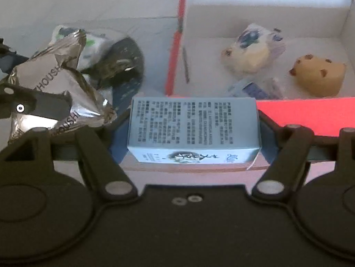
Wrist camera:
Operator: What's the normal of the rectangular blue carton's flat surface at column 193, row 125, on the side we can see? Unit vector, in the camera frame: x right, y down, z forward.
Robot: [-0.07, -0.35, -0.93]
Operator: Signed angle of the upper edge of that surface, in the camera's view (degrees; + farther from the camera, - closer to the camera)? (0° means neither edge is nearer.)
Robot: 22
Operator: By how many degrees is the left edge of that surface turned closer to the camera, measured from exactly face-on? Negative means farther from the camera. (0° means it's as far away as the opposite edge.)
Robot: -1
